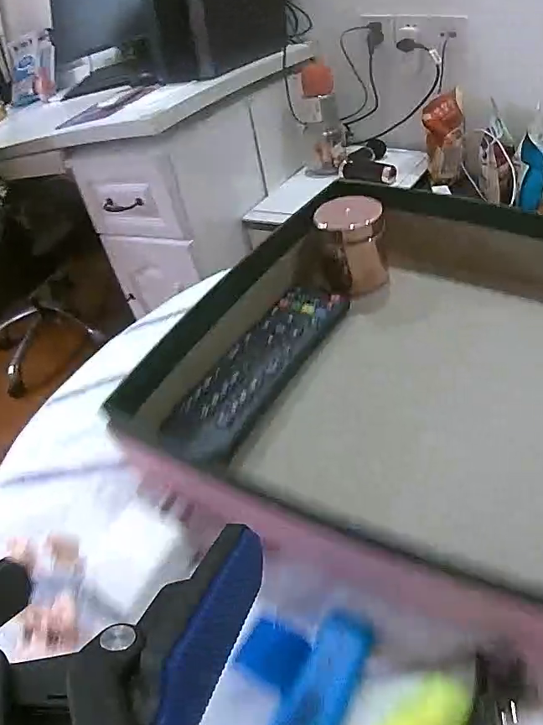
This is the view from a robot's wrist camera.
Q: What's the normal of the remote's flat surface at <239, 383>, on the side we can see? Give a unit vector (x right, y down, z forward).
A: x=-0.22, y=-0.72, z=-0.66
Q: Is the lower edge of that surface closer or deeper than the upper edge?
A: closer
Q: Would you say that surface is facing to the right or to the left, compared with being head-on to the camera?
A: left
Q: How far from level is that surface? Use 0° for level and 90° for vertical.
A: 2 deg
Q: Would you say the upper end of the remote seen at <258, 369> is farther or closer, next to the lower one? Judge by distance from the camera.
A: farther
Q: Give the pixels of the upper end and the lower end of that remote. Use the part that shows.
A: <335, 285> and <184, 455>
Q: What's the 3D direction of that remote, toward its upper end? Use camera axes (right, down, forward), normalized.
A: x=0.57, y=-0.63, z=0.52
